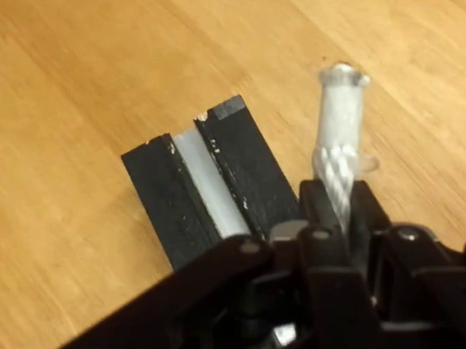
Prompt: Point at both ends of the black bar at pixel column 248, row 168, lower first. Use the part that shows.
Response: column 282, row 230 and column 215, row 106

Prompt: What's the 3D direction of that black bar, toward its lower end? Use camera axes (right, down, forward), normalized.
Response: (0.46, 0.86, -0.23)

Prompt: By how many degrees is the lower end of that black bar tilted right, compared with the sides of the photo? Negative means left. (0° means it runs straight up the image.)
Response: 28

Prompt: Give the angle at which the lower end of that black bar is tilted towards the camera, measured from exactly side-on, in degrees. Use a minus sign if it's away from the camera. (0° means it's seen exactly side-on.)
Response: 13

